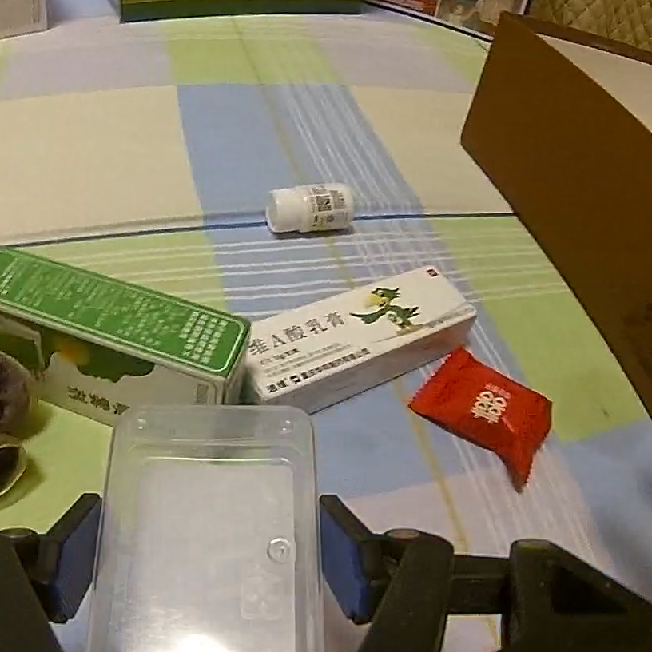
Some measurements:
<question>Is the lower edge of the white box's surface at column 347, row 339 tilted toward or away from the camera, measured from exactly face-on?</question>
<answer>Toward.</answer>
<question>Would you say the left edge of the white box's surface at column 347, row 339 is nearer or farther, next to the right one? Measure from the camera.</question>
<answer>Nearer.</answer>
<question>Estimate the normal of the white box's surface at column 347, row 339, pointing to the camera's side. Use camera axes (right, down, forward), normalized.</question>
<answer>[0.22, -0.65, -0.73]</answer>
